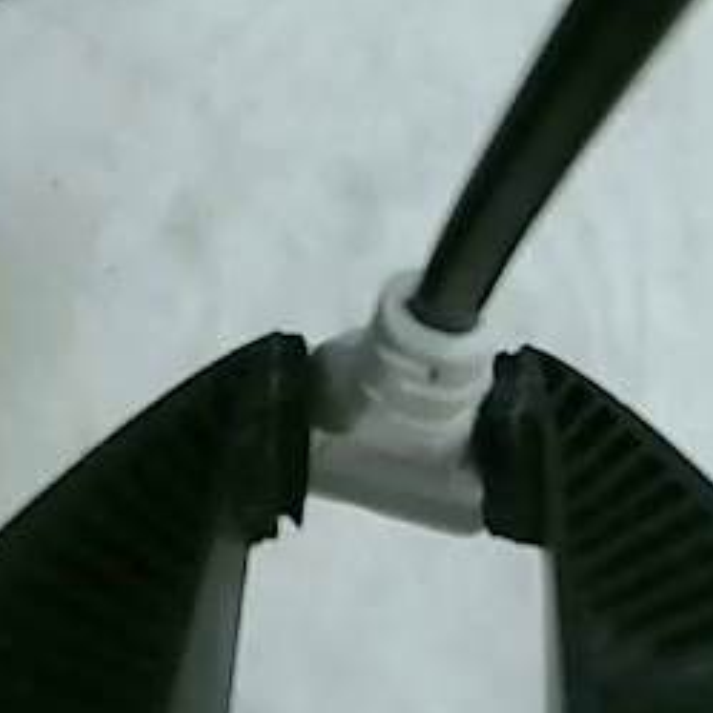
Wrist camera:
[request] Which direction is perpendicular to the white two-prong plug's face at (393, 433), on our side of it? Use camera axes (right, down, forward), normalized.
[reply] x=-0.24, y=0.59, z=-0.77
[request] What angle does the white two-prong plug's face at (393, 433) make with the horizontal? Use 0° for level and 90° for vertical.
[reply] 52°
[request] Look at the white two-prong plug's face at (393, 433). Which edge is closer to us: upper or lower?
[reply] upper
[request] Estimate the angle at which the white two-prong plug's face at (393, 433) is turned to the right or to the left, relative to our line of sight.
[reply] left by 16°
